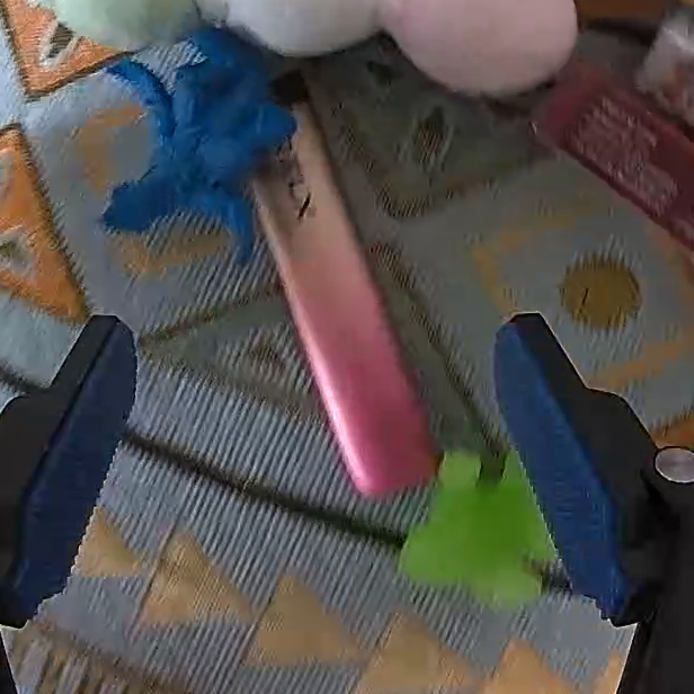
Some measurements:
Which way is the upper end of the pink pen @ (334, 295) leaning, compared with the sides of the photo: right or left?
Left
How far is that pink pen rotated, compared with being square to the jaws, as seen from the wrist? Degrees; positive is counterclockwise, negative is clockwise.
22
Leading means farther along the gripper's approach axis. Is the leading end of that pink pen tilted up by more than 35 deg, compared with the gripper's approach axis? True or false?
True
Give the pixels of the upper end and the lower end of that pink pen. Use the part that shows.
(267, 96) and (402, 493)
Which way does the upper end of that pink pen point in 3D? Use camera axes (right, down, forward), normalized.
x=-0.32, y=-0.95, z=0.03
